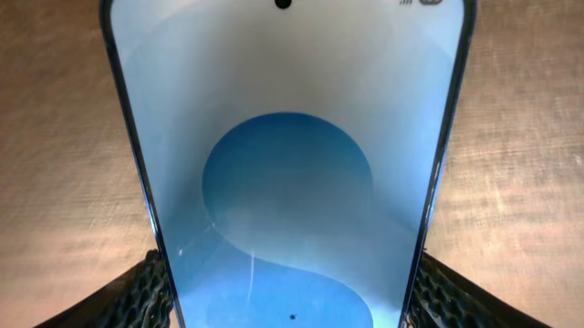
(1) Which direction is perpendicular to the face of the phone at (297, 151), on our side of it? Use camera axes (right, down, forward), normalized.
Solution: (-0.03, 0.39, -0.92)
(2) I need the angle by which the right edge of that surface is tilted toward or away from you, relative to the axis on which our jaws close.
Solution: toward by 2°
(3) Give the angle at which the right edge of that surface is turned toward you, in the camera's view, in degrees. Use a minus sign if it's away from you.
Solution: 1
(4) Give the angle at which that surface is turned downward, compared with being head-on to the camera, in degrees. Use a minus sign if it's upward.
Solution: 21
